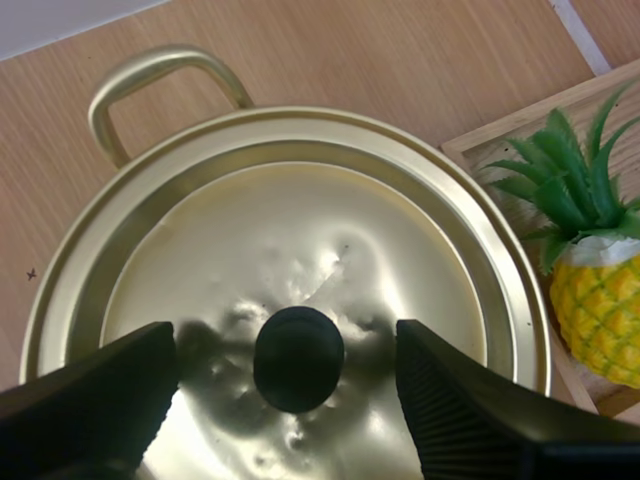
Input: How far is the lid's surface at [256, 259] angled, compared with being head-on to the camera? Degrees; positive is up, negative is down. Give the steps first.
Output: Normal (right, down, forward): x=0.03, y=-0.19, z=-0.98
Result: 8
